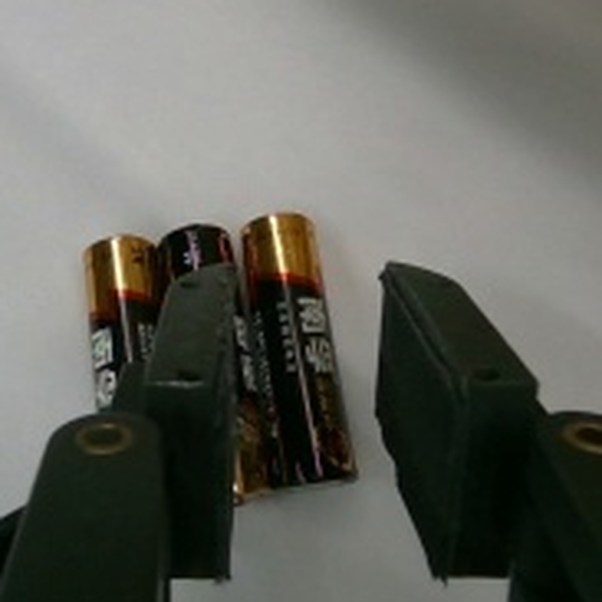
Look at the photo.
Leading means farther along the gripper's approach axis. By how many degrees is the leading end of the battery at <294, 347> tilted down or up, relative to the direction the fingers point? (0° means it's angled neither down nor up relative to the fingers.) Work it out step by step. Ends: upper <275, 215>; lower <314, 484>
Axis, lower to upper (right, down, forward): (-0.14, -0.95, 0.29)
Fingers: (-0.07, -0.34, 0.94)
Result: 53 degrees up
